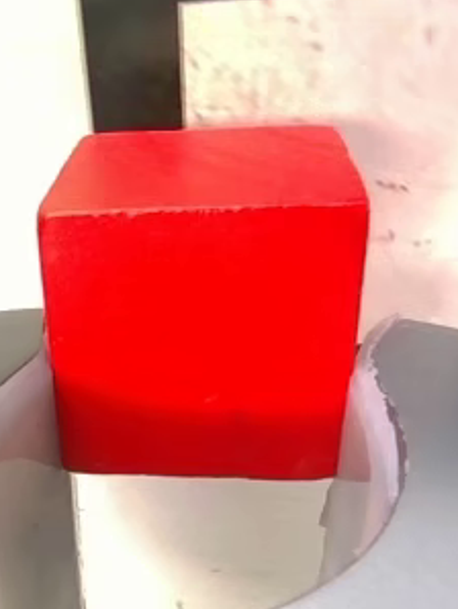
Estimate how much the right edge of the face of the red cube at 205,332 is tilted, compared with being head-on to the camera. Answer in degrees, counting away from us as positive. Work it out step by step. Normal (right, down, forward): x=0.03, y=0.35, z=-0.94
Result: 0
